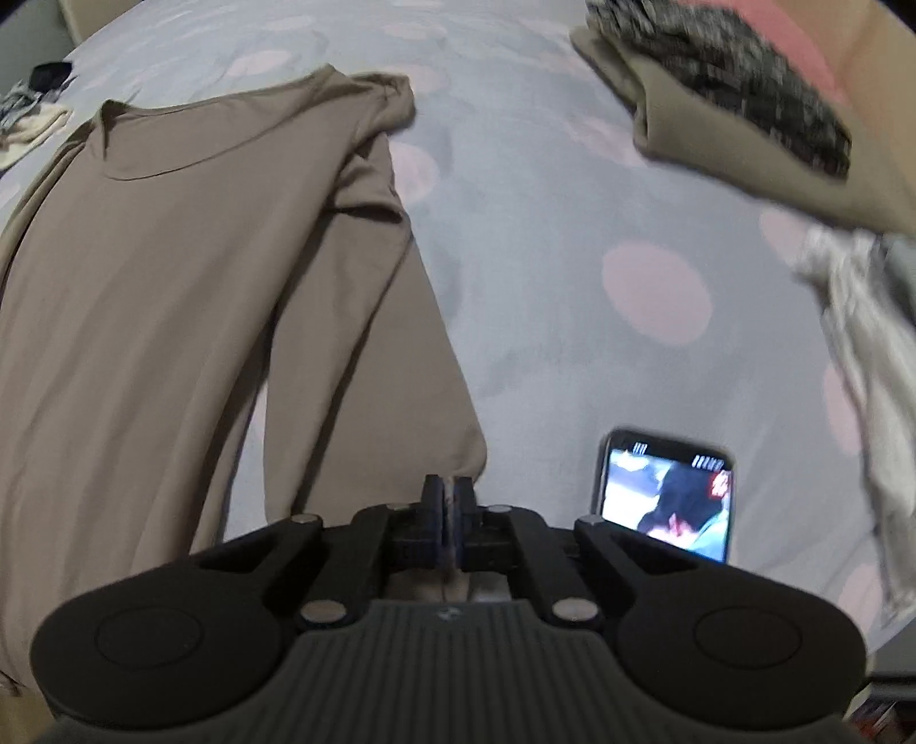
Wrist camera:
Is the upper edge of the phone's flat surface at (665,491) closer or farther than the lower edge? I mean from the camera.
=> farther
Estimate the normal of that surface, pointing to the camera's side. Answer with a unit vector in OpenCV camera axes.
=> x=0.05, y=-0.39, z=-0.92
